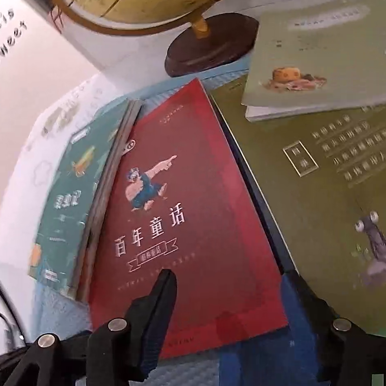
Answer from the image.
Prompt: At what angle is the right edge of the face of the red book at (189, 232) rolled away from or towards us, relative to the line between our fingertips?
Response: towards by 25°

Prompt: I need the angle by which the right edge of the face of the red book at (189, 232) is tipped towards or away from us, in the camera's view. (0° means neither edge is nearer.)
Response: towards by 34°

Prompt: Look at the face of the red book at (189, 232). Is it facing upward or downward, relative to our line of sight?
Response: up

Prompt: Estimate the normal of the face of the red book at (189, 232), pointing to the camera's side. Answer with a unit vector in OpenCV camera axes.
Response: x=-0.52, y=-0.40, z=-0.75

